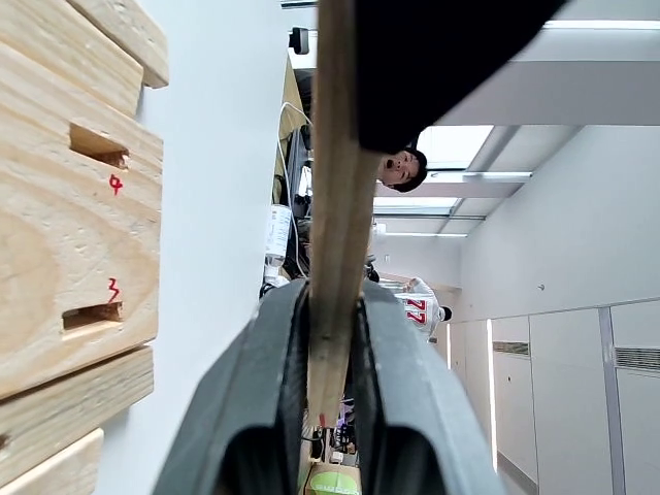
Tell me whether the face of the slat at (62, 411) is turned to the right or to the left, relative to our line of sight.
right
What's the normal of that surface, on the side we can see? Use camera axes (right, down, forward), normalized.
[0.99, 0.05, -0.13]
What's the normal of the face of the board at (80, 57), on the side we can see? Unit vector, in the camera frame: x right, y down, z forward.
[0.99, 0.00, -0.12]
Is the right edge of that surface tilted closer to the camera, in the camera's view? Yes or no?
no
